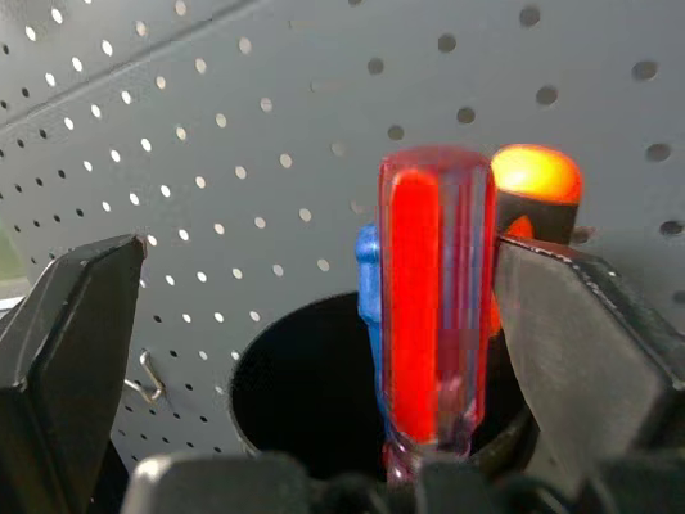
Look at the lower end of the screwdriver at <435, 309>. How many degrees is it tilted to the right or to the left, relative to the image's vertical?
0°
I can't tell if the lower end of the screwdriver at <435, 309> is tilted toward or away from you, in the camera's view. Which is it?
Away
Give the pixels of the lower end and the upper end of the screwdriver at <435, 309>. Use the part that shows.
<435, 489> and <434, 146>
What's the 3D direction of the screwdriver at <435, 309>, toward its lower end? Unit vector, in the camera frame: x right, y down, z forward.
(0.06, 0.90, 0.42)
